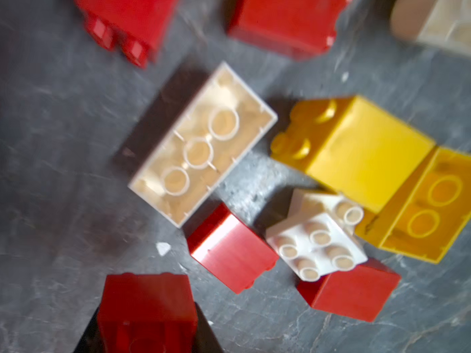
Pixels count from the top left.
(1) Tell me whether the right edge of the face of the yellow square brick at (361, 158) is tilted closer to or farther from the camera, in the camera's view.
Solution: Farther from the camera
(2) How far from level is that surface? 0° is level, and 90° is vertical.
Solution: 1°
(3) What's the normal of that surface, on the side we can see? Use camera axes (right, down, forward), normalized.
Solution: (0.29, 0.27, -0.92)
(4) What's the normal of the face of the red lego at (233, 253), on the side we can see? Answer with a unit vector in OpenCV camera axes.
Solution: (0.31, 0.25, -0.92)
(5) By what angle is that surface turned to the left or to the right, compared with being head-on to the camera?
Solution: 19° to the right
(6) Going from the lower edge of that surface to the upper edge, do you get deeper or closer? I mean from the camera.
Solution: Closer
